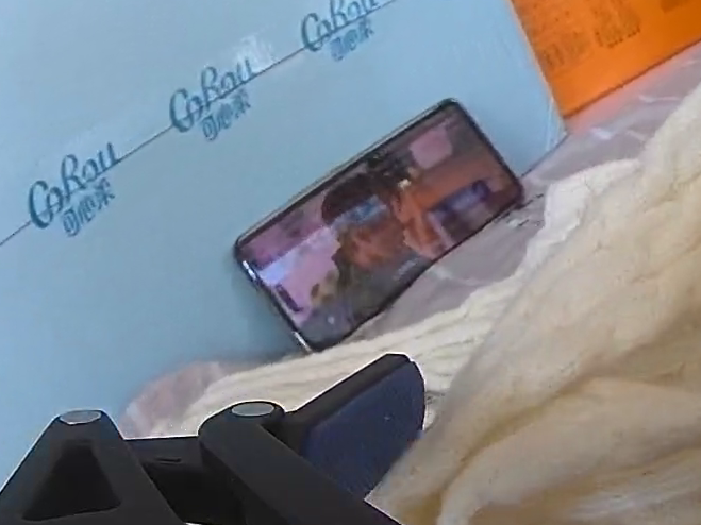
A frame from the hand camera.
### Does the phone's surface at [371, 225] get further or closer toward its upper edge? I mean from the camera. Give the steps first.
Normal (right, down, forward): (0.20, -0.28, -0.94)
Result: further

